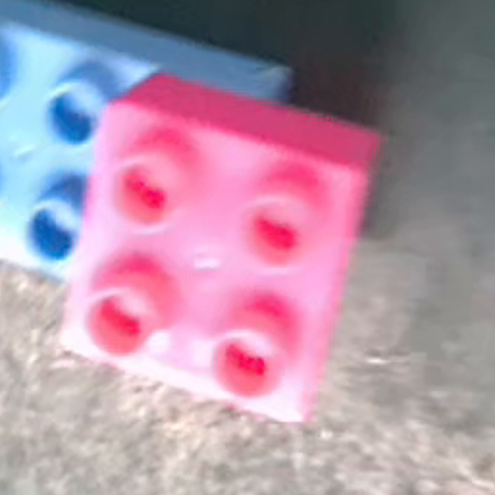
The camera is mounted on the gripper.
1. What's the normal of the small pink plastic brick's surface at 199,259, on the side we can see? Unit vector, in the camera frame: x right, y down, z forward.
(-0.18, 0.22, -0.96)
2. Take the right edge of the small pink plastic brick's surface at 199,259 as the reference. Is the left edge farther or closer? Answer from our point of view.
Farther
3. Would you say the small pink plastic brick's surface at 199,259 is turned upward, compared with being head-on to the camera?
No
